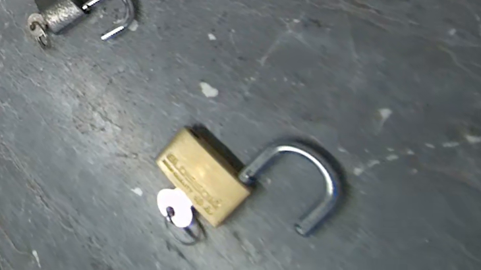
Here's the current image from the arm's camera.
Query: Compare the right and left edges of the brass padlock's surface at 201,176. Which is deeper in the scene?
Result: The left edge.
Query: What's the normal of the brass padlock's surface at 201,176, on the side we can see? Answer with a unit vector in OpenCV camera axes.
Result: (-0.33, 0.05, -0.94)
